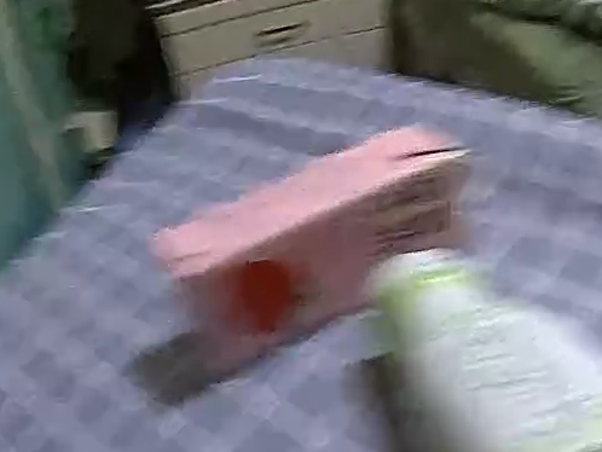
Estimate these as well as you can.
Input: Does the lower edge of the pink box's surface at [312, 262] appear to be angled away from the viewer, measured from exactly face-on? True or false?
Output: True
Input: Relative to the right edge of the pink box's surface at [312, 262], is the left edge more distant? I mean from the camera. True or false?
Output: False
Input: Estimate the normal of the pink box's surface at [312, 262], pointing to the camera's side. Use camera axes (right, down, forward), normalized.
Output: x=0.38, y=0.34, z=-0.86
